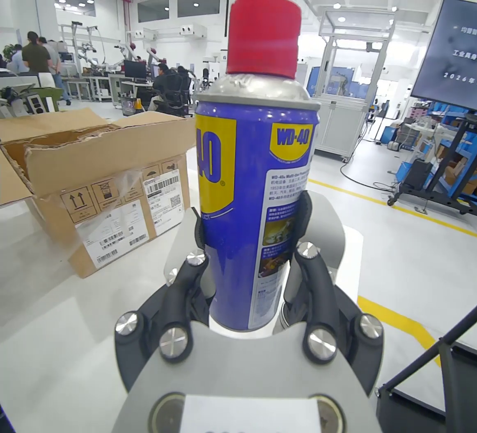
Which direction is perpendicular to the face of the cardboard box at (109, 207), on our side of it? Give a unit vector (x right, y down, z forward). [0.78, 0.43, -0.45]
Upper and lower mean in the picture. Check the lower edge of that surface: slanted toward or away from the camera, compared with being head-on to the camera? away
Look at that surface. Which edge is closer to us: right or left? left
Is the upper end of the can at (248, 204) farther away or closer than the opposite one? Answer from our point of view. closer
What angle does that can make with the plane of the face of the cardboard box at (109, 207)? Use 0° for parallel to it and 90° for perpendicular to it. 11°
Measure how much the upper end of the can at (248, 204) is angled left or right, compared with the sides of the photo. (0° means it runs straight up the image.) 0°
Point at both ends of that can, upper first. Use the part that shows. (248, 74) and (247, 331)
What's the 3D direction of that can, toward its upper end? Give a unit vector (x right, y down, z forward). [-0.02, -0.89, -0.46]
